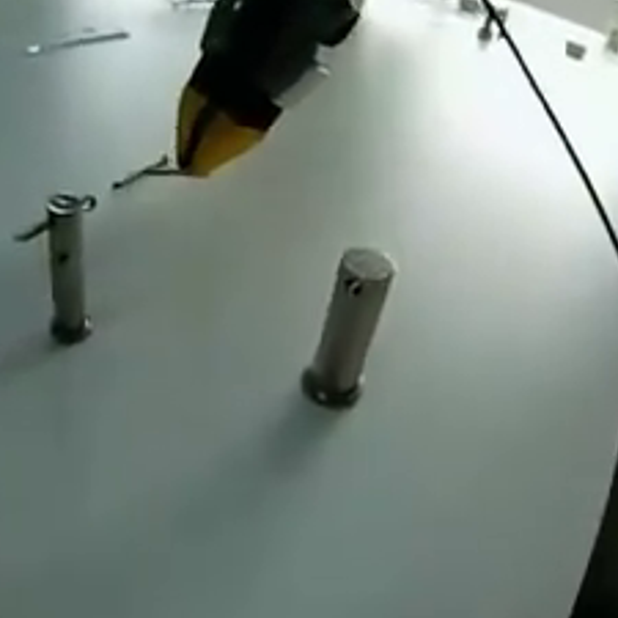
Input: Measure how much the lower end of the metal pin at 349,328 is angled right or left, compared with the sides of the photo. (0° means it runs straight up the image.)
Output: 18° left
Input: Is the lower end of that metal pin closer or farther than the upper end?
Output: farther
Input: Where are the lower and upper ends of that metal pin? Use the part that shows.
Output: 324,405 and 373,250
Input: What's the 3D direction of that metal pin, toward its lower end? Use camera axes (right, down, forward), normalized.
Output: [-0.19, 0.74, 0.65]
